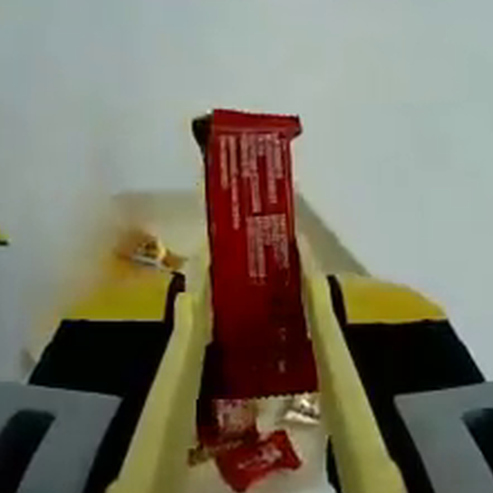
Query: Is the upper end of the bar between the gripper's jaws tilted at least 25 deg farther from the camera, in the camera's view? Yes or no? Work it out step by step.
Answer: Ends: upper (245, 108); lower (266, 398)
Axis, lower to upper (right, down, forward): x=-0.06, y=-0.96, z=0.26
Result: No.
